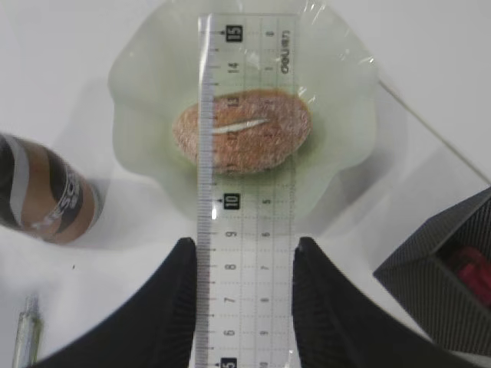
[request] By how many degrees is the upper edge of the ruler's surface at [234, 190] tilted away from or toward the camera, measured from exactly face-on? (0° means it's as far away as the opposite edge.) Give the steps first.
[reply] Normal (right, down, forward): (0.05, 0.11, -0.99)
Result: Toward by 8 degrees
